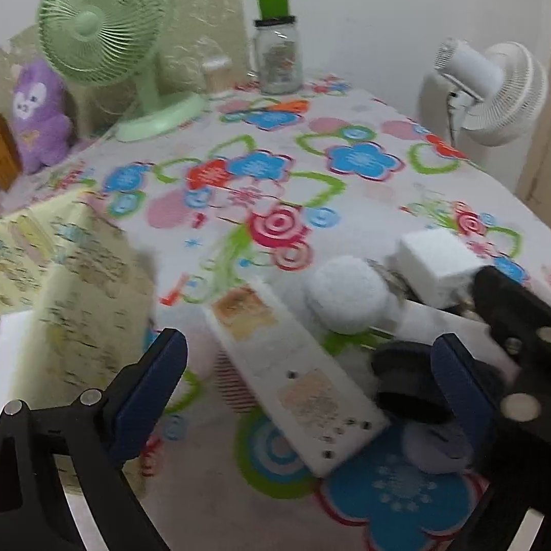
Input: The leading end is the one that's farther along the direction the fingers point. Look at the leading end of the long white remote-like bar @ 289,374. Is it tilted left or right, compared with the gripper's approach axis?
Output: left
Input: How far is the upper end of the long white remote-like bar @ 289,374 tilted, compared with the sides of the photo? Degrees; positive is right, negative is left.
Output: -38
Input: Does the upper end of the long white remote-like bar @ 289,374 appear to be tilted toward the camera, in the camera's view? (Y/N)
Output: N
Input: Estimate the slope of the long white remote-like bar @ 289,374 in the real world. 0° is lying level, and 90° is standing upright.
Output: 1°
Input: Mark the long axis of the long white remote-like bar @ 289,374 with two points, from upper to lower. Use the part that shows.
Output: 228,290 and 355,453
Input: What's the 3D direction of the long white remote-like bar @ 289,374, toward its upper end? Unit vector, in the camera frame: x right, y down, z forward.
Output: [-0.53, -0.62, 0.58]
